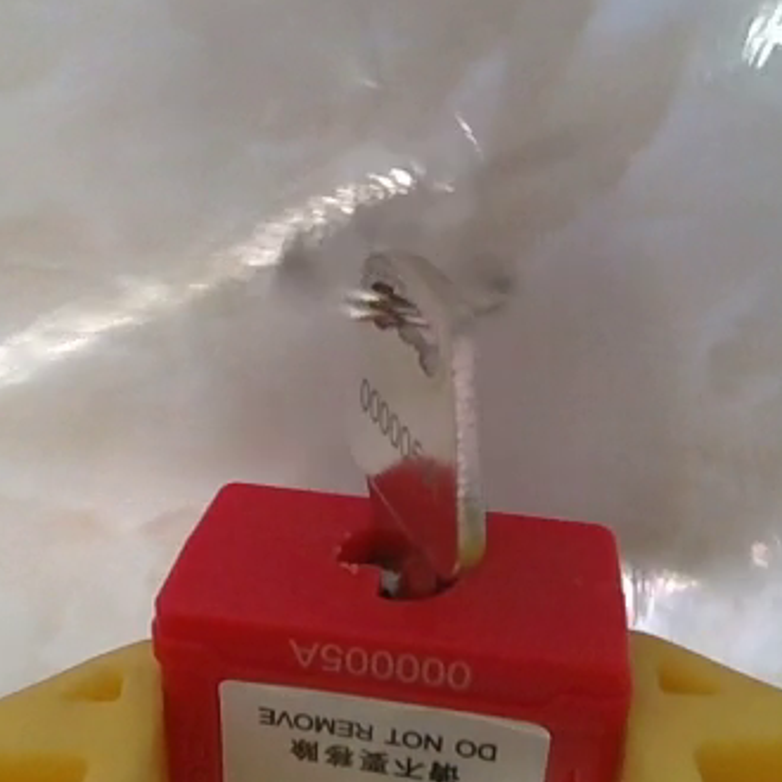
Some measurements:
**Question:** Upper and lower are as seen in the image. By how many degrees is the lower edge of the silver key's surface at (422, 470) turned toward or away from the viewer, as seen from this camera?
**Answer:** 0 deg

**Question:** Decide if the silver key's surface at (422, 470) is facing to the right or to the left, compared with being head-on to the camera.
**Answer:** to the left

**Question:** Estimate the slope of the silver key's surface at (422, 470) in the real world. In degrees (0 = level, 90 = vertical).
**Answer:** 44 deg

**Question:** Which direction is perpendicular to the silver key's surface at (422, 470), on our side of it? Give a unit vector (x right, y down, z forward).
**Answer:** x=-0.76, y=-0.05, z=-0.64

